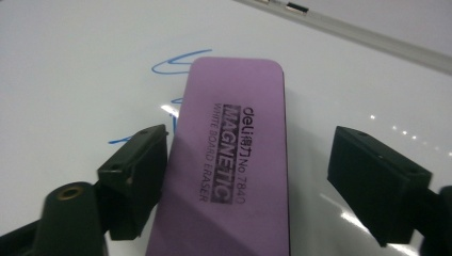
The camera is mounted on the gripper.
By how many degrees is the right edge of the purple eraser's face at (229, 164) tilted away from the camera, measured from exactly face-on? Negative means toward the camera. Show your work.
Normal (right, down, forward): x=-0.04, y=-0.48, z=-0.87
Result: -2
